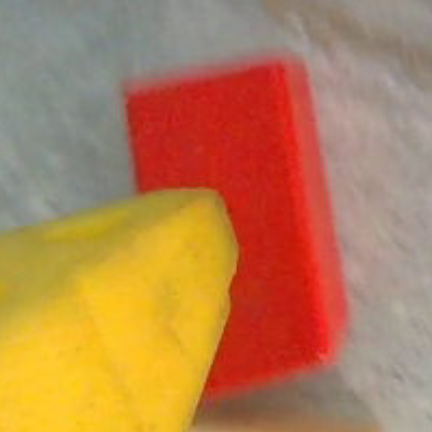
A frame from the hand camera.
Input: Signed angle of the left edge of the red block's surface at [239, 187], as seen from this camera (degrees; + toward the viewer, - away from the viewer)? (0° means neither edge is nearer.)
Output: -15
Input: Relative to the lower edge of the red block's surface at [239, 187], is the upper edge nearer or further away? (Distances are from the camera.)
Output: Nearer
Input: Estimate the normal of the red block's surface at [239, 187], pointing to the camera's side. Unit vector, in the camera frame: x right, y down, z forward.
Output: [-0.27, 0.18, -0.94]
